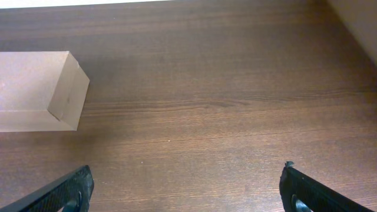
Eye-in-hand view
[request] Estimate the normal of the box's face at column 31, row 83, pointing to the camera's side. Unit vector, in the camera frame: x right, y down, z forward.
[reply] (-0.01, -0.49, -0.87)
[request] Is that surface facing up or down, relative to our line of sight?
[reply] up
